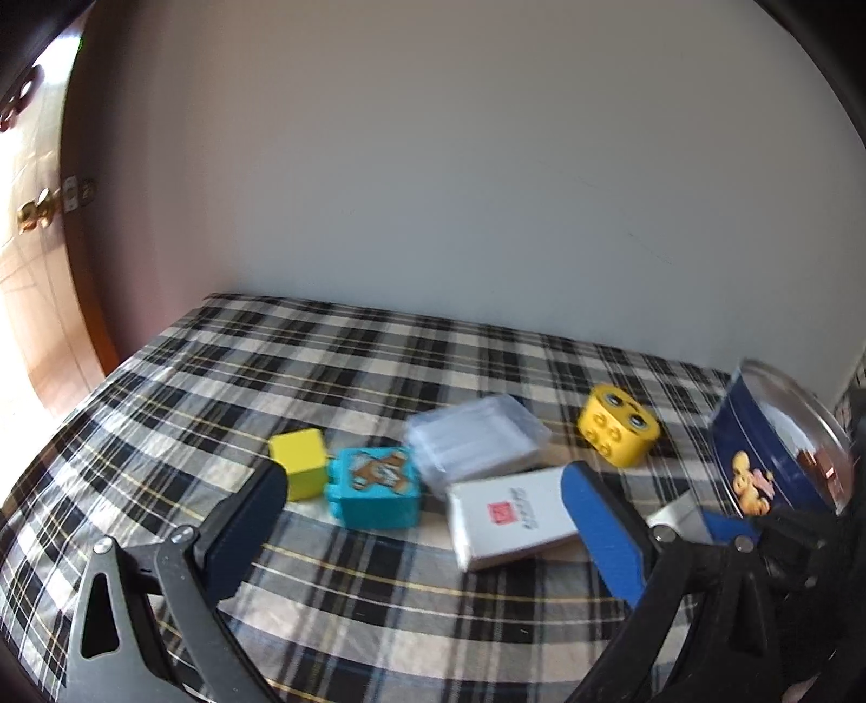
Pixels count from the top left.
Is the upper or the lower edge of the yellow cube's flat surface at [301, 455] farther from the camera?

The upper edge.

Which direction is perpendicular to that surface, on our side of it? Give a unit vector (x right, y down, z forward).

x=0.09, y=-0.84, z=-0.53

